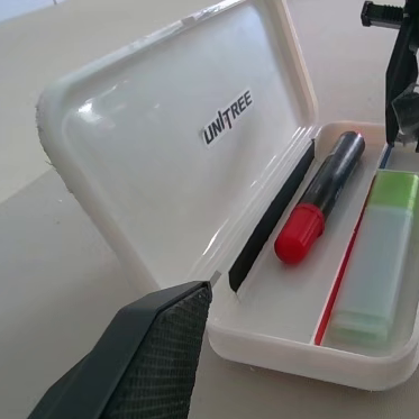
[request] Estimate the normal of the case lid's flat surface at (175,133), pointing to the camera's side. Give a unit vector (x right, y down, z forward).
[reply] [0.82, -0.09, -0.57]
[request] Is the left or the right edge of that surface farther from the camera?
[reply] Right.
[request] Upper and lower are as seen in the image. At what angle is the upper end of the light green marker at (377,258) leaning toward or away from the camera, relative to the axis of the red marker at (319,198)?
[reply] Toward by 2°.
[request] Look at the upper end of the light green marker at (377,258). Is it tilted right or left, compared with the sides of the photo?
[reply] Right.
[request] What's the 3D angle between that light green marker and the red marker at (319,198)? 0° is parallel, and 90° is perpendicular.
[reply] 4°.
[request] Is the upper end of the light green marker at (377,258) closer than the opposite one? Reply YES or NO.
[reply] NO
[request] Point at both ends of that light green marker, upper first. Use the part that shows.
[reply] (402,171) and (353,344)
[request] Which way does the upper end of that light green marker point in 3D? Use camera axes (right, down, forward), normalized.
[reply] [0.44, -0.61, 0.66]
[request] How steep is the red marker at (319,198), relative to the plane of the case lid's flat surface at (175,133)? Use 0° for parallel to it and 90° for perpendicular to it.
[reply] 4°.
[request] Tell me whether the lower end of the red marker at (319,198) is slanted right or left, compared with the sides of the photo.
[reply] Left.
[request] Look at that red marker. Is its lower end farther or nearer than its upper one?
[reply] Nearer.
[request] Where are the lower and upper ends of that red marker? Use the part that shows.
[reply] (282,261) and (358,133)
